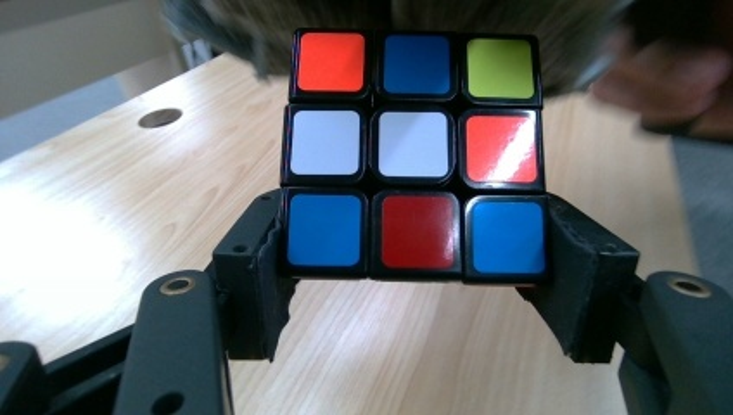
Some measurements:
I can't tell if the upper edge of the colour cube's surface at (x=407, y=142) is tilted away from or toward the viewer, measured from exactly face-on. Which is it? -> Away from the viewer.
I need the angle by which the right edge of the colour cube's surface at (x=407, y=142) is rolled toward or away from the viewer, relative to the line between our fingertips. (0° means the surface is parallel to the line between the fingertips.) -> 3 deg toward the viewer.
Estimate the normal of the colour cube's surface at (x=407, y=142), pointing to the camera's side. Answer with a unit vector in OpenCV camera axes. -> (-0.05, -0.11, -0.99)
